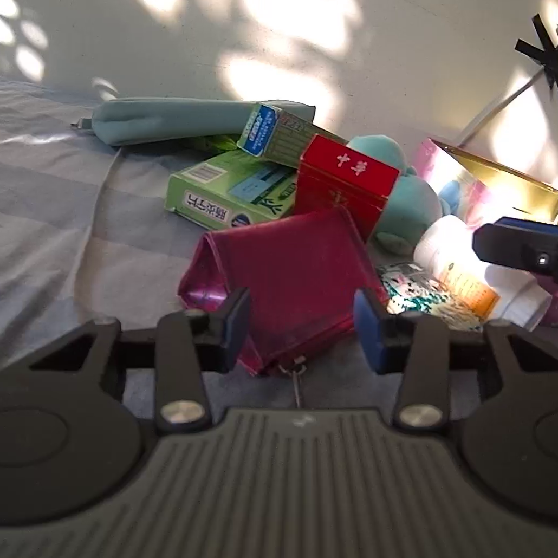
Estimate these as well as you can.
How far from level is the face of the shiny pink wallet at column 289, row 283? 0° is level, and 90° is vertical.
35°
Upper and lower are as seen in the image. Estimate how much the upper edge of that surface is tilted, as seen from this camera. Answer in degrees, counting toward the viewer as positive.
-20
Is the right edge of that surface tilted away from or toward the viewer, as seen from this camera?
away from the viewer
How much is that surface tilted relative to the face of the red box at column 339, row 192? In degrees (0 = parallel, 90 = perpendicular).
90°
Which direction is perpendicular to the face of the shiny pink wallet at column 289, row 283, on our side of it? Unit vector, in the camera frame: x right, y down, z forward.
(0.55, -0.29, -0.78)
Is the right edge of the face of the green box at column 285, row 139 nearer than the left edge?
no
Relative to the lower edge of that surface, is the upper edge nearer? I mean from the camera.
yes
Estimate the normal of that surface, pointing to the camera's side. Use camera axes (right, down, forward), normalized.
(0.67, 0.52, -0.54)
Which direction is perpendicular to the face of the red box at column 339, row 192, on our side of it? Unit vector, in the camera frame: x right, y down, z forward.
(-0.37, 0.75, -0.54)
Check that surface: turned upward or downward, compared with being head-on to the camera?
downward
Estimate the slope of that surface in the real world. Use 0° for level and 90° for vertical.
68°
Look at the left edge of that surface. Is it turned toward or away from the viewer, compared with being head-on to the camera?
away from the viewer
